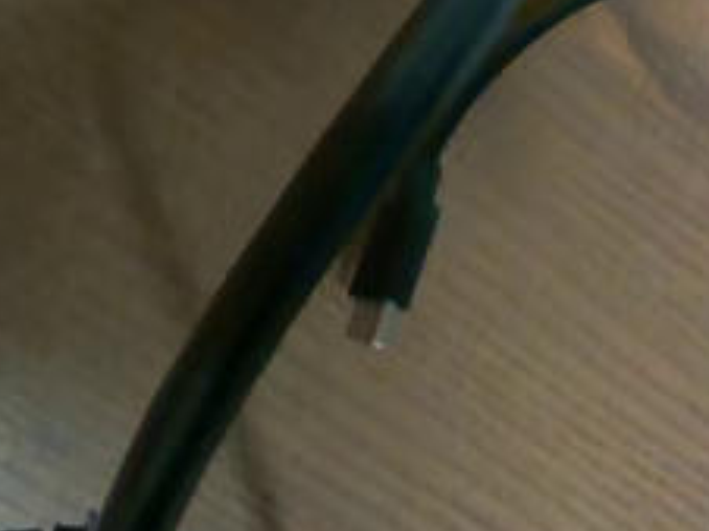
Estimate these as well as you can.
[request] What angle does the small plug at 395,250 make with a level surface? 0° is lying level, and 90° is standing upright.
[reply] 0°
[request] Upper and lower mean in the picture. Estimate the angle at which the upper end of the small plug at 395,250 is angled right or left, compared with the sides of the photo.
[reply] 19° right
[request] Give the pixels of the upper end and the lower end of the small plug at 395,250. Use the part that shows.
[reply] 428,156 and 363,343
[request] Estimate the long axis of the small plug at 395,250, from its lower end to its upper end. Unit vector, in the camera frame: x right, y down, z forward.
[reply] [0.32, -0.95, -0.01]
